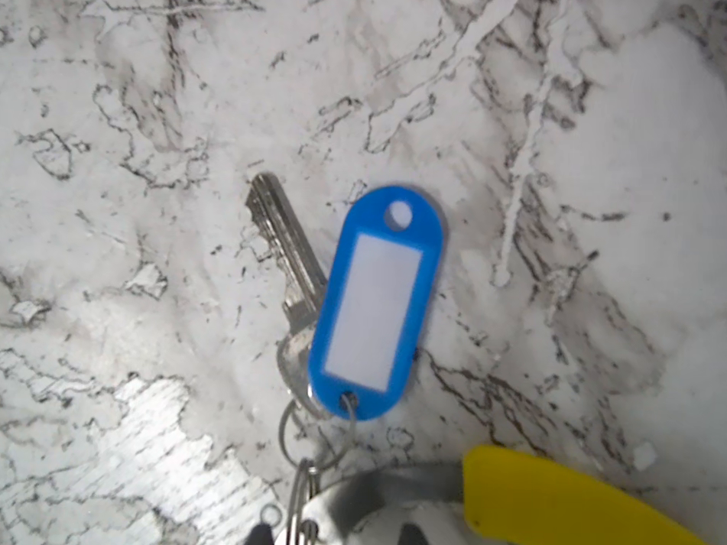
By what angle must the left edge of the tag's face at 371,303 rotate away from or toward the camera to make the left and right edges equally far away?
turn it 4° toward the camera

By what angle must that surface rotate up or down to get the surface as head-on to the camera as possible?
turn it 3° up

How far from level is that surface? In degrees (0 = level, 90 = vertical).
1°

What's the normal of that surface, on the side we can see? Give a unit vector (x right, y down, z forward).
[-0.09, 0.00, -1.00]

